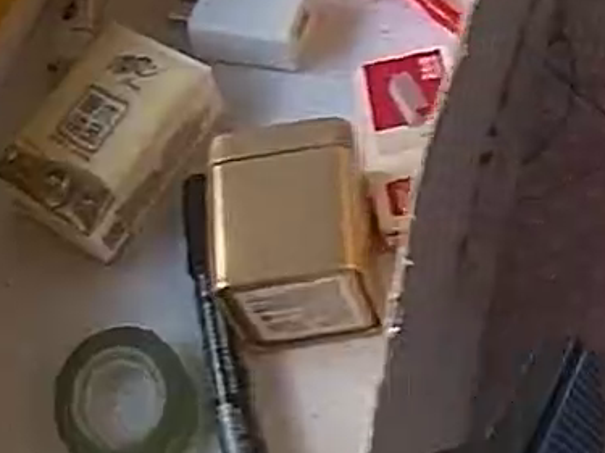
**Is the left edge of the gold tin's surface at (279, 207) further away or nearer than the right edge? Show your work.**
Normal (right, down, forward): x=-0.19, y=-0.41, z=-0.89
Result: further away

